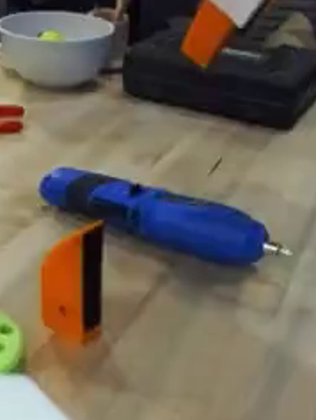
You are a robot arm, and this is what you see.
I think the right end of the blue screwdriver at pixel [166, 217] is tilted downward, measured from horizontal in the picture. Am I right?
Yes

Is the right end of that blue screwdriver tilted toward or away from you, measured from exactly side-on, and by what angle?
Toward by 25°

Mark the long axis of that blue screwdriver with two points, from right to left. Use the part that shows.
[289, 256] and [41, 179]

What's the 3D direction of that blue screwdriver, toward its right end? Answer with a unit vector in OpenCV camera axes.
(0.87, 0.27, -0.41)

